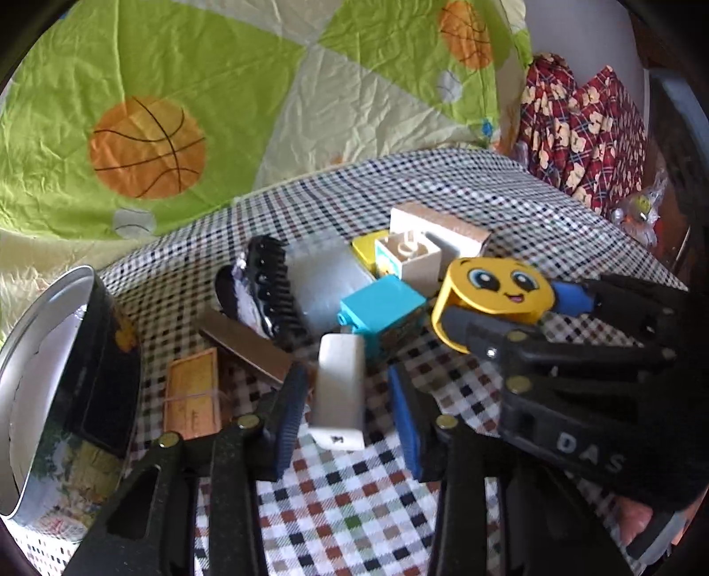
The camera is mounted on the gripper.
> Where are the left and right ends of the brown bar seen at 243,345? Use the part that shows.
199,314 and 289,375
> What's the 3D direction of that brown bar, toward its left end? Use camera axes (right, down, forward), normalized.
[-0.85, -0.30, 0.43]
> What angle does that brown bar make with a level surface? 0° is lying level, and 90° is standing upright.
1°.
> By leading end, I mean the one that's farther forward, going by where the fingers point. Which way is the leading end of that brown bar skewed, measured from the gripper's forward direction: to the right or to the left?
Left.
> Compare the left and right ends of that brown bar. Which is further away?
Left.
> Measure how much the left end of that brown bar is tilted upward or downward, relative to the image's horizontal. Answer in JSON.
{"direction": "up", "degrees": 34}
